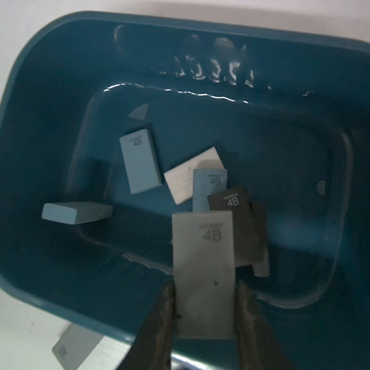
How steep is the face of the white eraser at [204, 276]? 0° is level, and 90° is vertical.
7°.
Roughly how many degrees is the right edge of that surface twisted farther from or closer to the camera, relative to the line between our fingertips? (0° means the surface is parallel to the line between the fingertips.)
Closer by 1°.
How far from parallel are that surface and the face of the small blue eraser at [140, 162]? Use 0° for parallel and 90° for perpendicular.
6°.
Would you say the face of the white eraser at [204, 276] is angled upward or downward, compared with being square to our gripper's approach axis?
Up.
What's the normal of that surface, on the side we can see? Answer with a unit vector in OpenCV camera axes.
(-0.10, -0.07, -0.99)
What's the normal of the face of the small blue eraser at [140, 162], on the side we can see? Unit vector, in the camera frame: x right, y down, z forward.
(-0.20, -0.06, -0.98)
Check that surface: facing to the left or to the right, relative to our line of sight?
Left.
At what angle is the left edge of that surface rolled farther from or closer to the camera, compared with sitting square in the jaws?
Farther by 7°.
